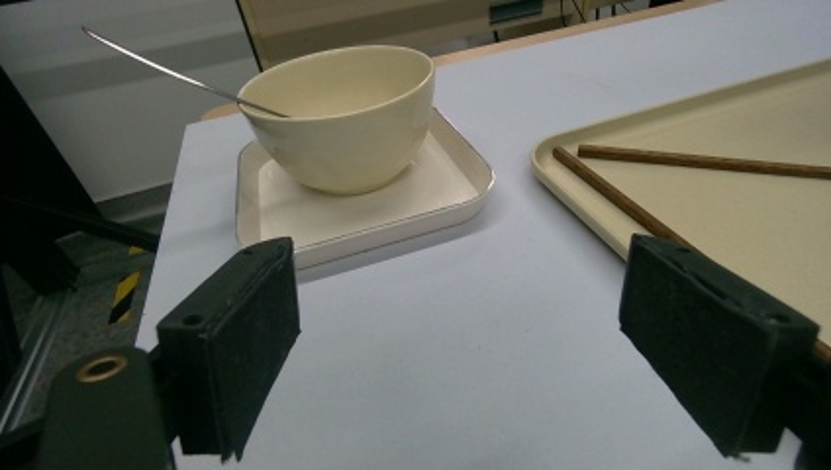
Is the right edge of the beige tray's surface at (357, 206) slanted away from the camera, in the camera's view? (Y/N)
N
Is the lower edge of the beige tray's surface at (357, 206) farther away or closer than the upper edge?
closer
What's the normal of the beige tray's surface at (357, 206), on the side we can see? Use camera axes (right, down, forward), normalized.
x=-0.11, y=-0.77, z=-0.63
